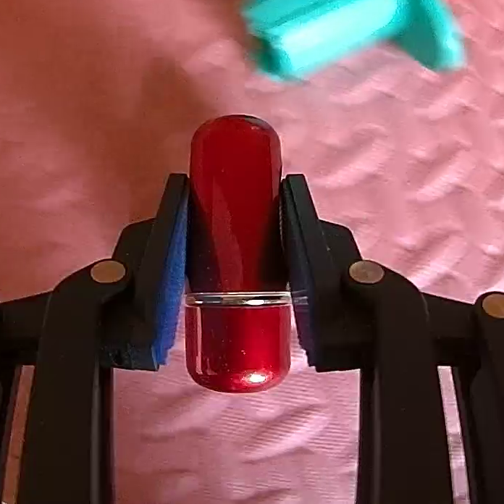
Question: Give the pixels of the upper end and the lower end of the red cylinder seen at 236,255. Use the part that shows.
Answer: 232,116 and 240,392

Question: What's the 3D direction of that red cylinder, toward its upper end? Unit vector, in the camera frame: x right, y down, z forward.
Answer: [-0.04, -0.99, 0.10]

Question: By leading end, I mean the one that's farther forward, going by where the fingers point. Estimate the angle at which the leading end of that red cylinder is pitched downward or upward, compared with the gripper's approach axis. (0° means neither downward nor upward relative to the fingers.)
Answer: 46° upward

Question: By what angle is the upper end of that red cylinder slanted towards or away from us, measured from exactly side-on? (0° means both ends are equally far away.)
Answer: 6° away from us

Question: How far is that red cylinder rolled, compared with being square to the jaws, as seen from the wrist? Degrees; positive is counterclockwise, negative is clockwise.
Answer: 2

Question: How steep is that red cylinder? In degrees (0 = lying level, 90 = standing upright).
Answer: 0°

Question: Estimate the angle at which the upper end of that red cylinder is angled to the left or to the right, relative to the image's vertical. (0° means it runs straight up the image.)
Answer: 2° to the left

